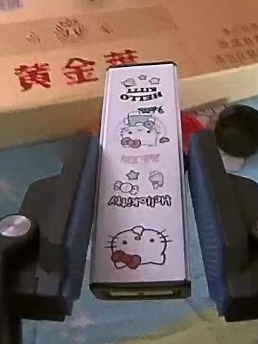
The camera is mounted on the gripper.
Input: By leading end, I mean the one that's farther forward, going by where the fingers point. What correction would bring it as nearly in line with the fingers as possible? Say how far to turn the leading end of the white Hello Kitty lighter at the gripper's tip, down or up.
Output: Turn it down by 29 degrees.
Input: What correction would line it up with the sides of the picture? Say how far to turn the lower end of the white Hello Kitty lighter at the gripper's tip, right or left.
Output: 0 degrees.
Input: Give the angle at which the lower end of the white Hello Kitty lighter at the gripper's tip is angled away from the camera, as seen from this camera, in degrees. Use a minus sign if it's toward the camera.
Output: -28
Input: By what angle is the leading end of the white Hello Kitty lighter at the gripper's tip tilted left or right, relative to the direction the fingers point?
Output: 0 degrees.
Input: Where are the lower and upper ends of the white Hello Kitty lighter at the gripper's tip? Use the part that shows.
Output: (139, 300) and (139, 61)
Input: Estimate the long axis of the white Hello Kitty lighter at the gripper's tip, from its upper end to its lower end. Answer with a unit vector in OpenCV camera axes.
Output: [-0.01, 0.89, -0.45]
